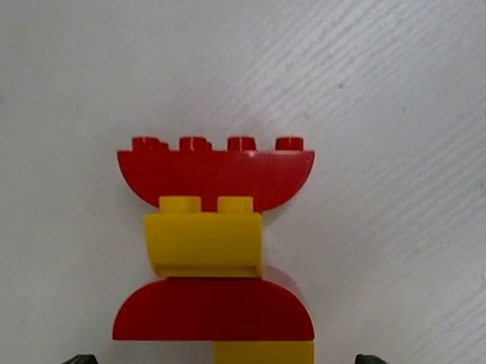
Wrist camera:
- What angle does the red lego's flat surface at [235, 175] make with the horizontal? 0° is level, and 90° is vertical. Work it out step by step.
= Normal (right, down, forward): x=0.07, y=0.05, z=-1.00
Up: x=-0.05, y=0.00, z=-1.00
Result: 7°
